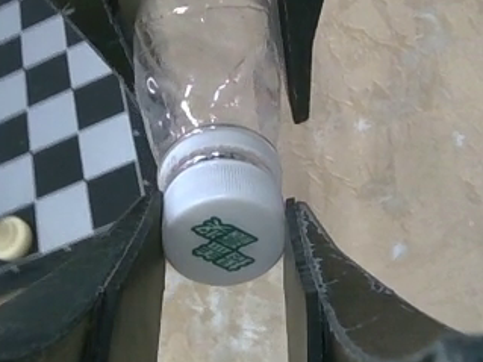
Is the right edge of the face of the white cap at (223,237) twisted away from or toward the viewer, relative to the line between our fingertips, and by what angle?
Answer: away from the viewer by 4 degrees
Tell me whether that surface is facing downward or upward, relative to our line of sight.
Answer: downward
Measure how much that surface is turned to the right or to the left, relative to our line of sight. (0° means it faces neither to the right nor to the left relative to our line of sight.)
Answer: to the right by 3 degrees
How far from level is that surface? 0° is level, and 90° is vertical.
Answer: 59 degrees
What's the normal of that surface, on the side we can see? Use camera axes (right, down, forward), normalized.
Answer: x=0.07, y=0.55, z=-0.83
